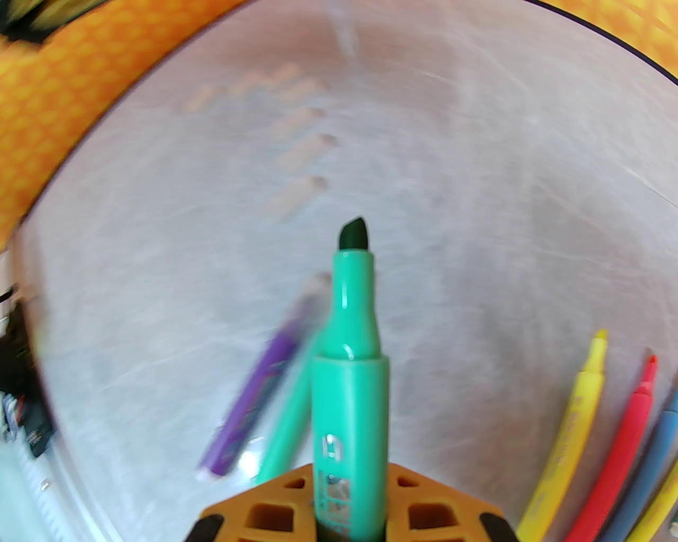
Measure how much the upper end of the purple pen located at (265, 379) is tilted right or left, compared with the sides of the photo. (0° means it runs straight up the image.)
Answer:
32 deg right
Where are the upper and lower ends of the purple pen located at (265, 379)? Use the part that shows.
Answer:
(331, 275) and (204, 481)
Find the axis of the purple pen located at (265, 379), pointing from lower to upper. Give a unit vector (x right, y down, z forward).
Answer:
[0.50, -0.80, 0.32]
